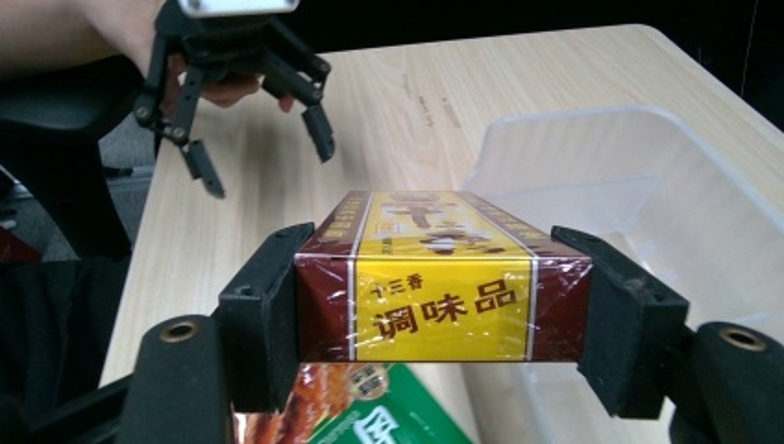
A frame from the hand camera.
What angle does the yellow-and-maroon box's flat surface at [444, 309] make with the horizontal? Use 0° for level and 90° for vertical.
49 degrees.
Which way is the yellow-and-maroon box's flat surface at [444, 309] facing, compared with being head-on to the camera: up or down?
Down.
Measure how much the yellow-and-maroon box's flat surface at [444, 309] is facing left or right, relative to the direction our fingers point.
0 degrees.
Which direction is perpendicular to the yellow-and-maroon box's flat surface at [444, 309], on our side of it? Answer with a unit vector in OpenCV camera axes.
x=0.01, y=0.20, z=-0.98
